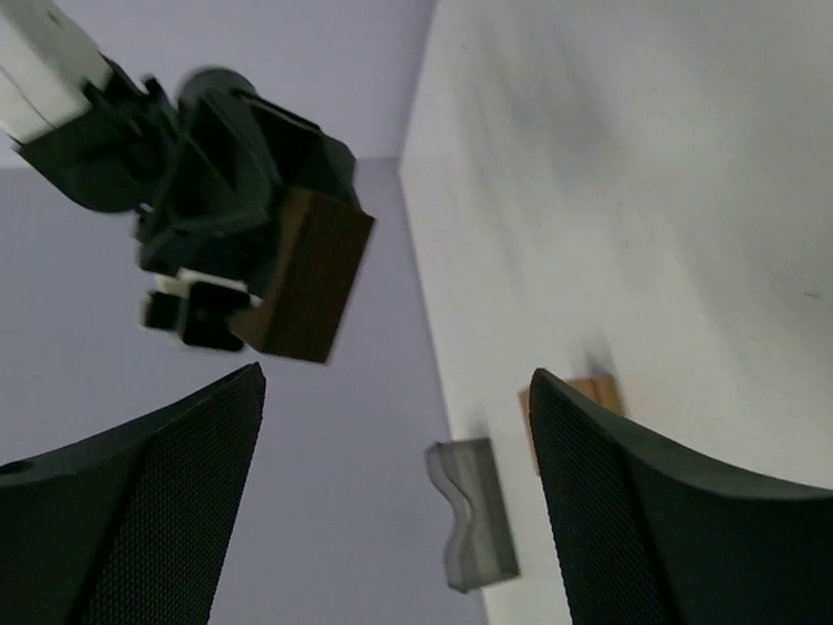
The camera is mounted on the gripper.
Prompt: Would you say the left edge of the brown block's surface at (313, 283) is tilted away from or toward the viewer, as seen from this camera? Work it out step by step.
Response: Normal (right, down, forward): x=0.56, y=0.21, z=-0.81
Result: Toward.

